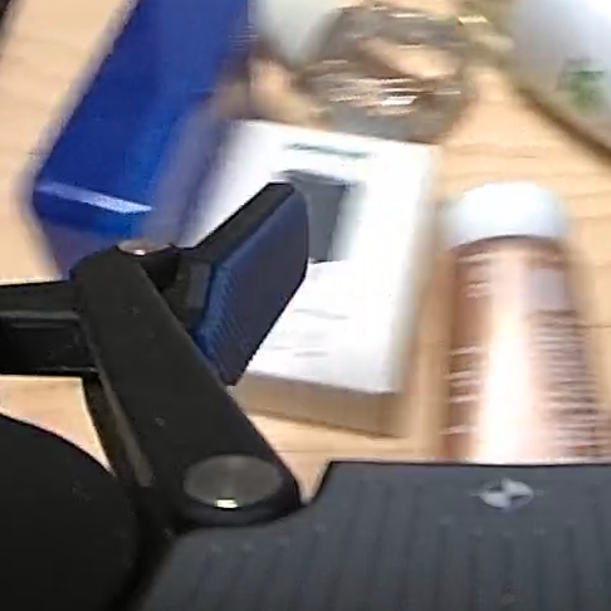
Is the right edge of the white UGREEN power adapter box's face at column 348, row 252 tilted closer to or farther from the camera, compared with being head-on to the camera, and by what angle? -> 3° closer
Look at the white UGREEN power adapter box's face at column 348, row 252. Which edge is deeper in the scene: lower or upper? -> upper
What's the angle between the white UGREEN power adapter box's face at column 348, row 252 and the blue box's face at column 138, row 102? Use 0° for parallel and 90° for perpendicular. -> 9°
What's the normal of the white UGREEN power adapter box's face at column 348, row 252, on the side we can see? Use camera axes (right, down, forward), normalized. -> x=-0.08, y=-0.50, z=-0.86
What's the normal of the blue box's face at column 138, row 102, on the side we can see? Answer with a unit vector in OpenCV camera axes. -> x=0.07, y=-0.45, z=-0.89
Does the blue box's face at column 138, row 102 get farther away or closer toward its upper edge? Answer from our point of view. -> farther away
